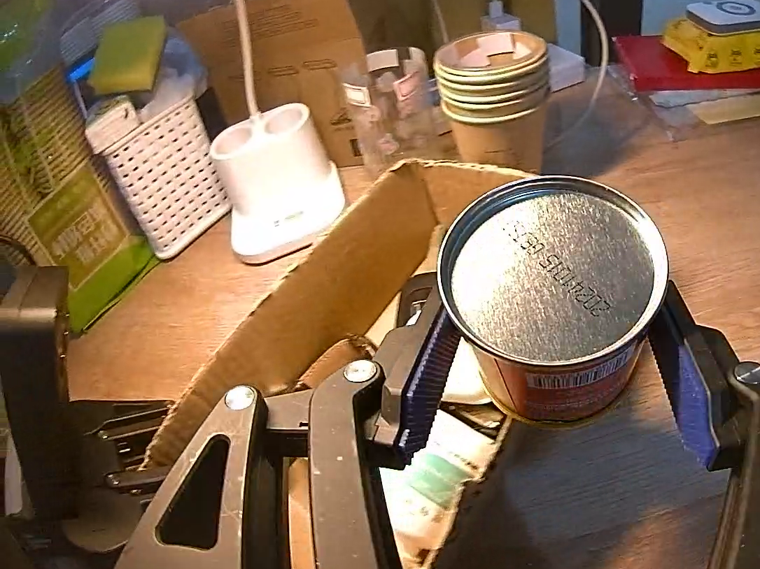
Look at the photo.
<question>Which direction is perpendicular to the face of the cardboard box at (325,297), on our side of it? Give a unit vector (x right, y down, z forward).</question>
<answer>x=0.66, y=0.24, z=-0.71</answer>
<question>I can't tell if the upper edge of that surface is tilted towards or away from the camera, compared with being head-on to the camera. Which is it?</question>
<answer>towards the camera</answer>
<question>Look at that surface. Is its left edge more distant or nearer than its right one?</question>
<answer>nearer</answer>
